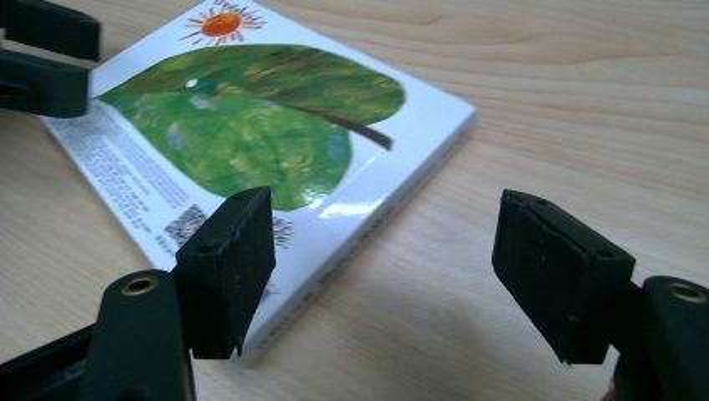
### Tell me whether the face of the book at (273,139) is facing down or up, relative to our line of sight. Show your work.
Normal (right, down, forward): x=-0.12, y=-0.50, z=-0.86
Result: Up.

